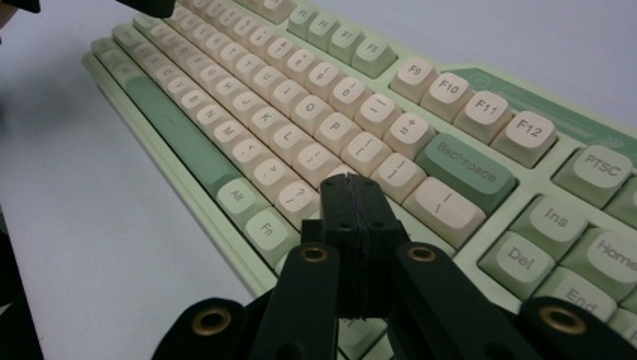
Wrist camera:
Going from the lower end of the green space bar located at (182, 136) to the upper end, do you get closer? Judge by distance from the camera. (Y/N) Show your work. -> Ends: upper (131, 79); lower (228, 185)
Axis, lower to upper (right, down, forward): x=-0.66, y=-0.56, z=0.49
Result: N
